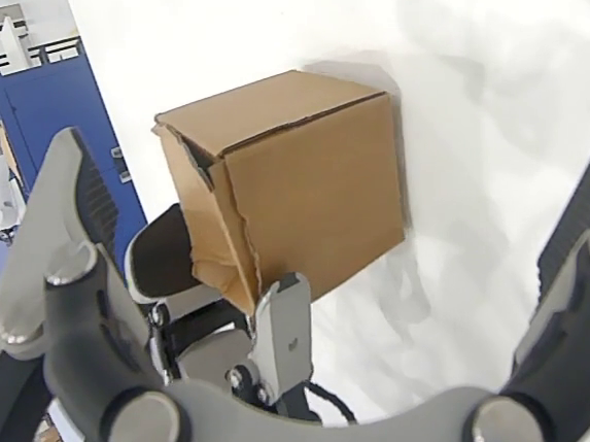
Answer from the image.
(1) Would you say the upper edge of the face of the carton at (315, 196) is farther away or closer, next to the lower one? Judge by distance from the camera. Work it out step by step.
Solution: Normal (right, down, forward): (0.54, 0.37, -0.75)
Result: closer
